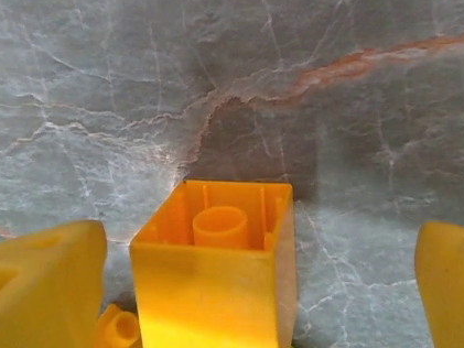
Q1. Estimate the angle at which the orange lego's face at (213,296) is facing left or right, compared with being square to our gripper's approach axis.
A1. 11° left

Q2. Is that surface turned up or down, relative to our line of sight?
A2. Down

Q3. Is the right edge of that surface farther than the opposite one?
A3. Nope

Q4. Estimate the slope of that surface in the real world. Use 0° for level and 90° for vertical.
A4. 1°

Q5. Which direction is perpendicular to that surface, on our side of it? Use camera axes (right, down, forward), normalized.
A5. x=-0.25, y=0.40, z=-0.88

